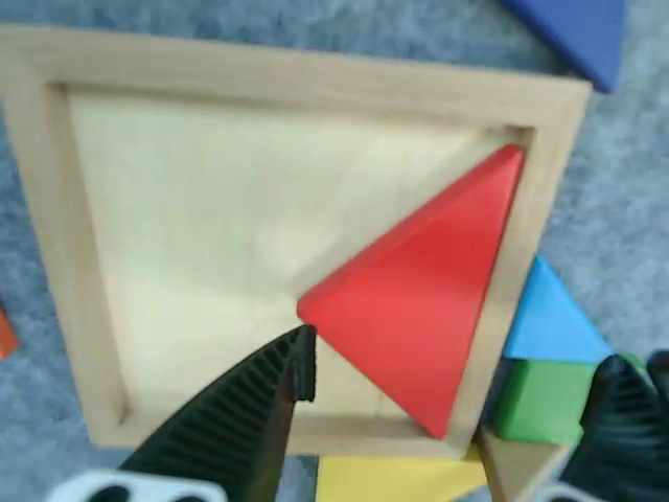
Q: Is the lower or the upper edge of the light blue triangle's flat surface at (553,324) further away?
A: the lower edge
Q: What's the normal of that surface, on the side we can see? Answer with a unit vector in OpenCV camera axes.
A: [-0.04, 0.48, -0.88]
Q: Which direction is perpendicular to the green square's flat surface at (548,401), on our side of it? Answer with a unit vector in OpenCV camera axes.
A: [-0.04, 0.49, -0.87]
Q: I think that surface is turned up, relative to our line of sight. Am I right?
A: no
